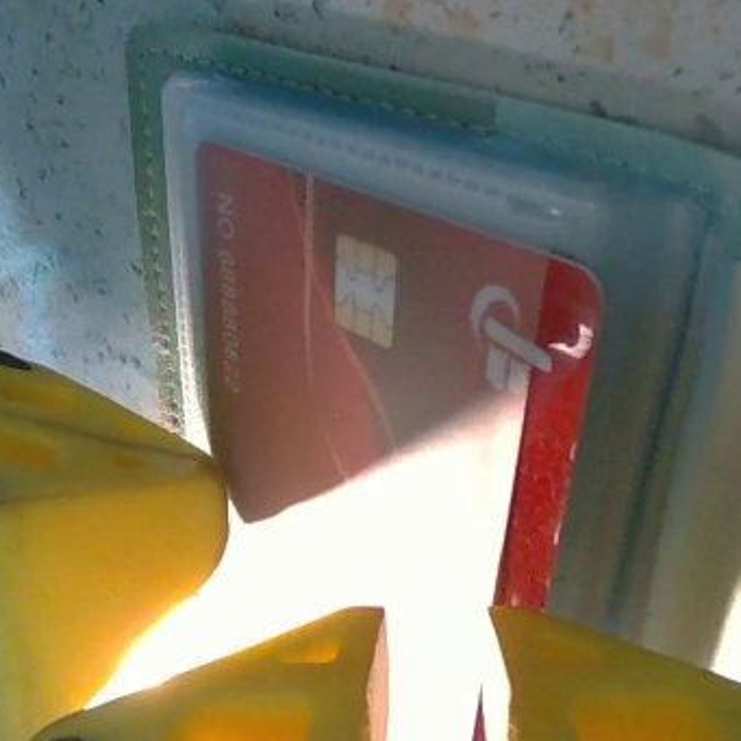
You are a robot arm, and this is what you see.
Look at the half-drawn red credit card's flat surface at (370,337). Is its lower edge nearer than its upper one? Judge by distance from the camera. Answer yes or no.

no

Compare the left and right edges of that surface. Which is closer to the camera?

right

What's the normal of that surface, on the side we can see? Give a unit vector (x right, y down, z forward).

[-0.69, 0.34, -0.64]

